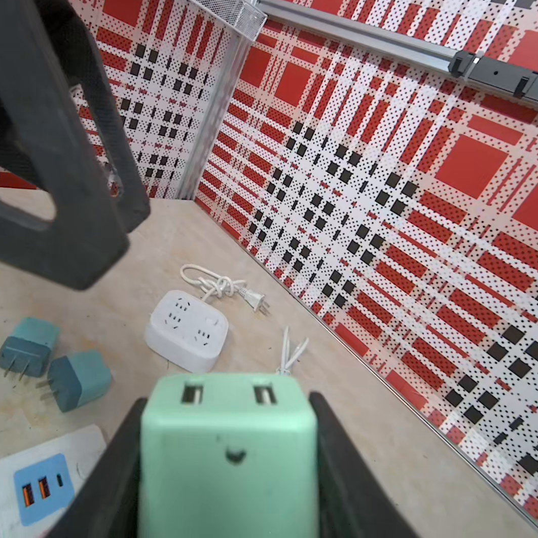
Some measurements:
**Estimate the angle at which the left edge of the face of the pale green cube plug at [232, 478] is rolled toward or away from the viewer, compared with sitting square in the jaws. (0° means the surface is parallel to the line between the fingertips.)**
Away by 1 degree

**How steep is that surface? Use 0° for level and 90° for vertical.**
64 degrees

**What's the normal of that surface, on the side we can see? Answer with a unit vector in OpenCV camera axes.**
[0.14, 0.03, -0.99]

